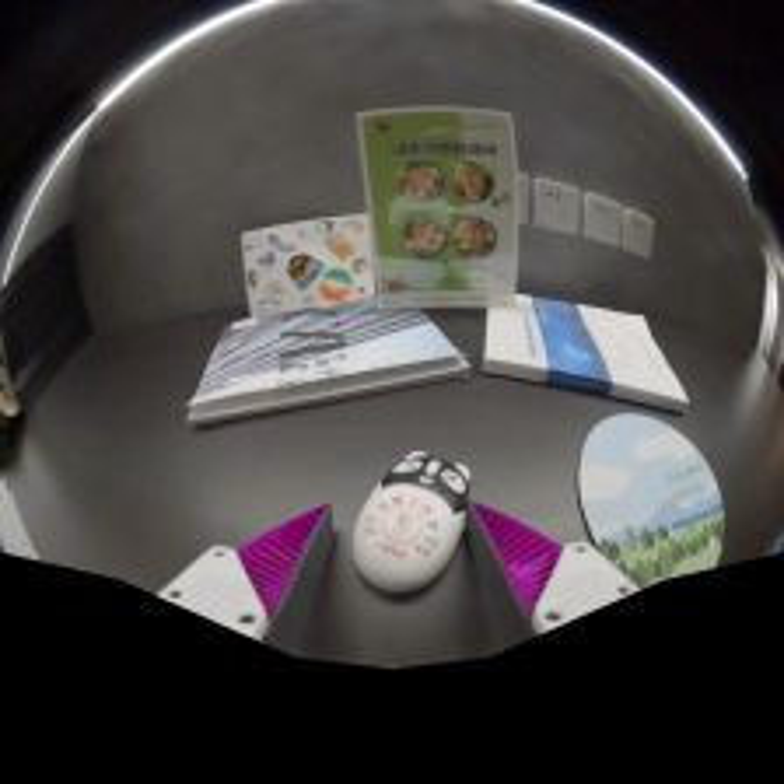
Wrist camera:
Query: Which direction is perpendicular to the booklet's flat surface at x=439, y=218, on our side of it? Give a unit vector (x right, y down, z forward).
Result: (-0.07, 0.61, -0.79)
